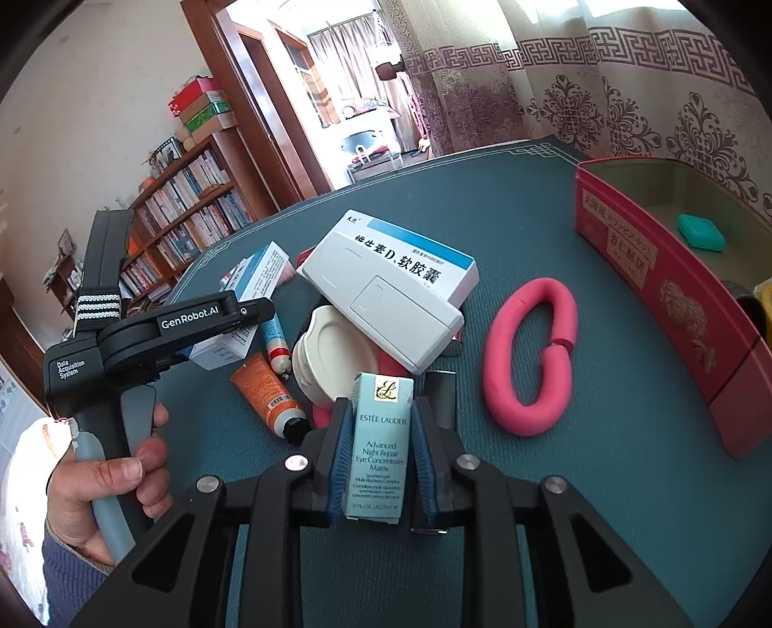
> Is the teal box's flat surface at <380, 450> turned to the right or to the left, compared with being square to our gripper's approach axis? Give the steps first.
Normal (right, down, forward): [0.17, -0.27, -0.95]
Fingers: [-0.02, -0.20, 0.98]
Result: to the right
